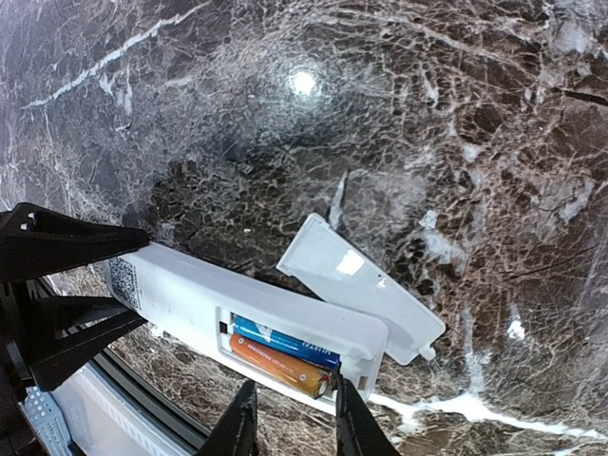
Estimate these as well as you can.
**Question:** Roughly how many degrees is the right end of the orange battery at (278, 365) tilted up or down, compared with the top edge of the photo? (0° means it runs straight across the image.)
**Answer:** 26° down.

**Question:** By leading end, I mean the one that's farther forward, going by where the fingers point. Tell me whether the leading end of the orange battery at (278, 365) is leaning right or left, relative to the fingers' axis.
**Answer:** Left.

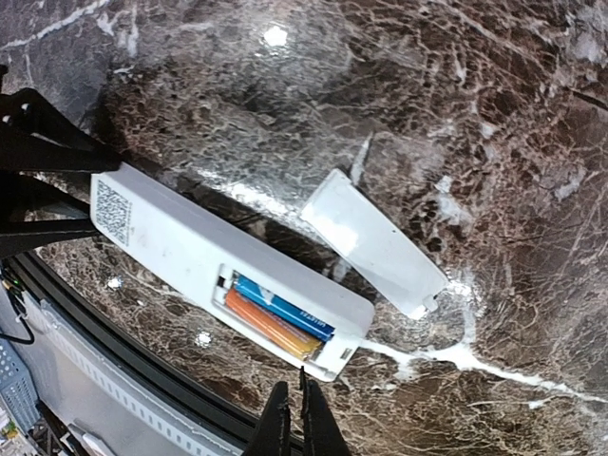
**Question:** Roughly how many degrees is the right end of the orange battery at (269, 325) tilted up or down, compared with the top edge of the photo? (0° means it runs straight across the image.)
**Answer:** 34° down.

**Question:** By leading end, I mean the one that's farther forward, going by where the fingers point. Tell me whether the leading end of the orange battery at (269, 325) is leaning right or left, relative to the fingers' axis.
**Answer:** Left.

